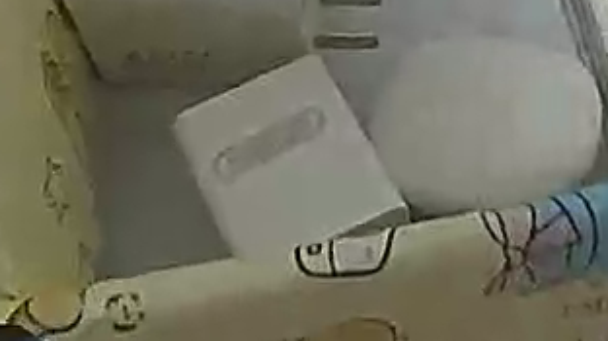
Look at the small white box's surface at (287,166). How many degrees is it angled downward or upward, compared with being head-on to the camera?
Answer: 27 degrees up.
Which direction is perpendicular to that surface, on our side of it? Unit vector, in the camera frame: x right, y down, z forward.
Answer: x=-0.12, y=-0.45, z=-0.89
